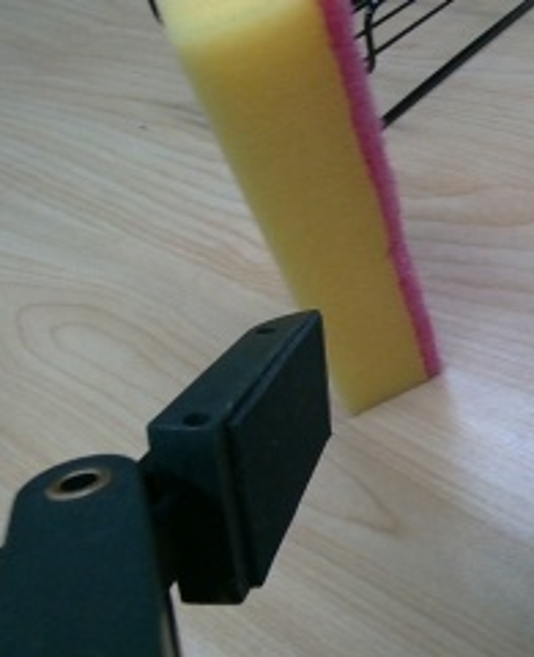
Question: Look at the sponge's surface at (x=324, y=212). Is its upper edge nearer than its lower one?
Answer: yes

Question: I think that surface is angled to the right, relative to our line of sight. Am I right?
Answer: yes

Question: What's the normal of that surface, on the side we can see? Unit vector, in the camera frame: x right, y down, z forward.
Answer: [0.20, 0.66, -0.72]

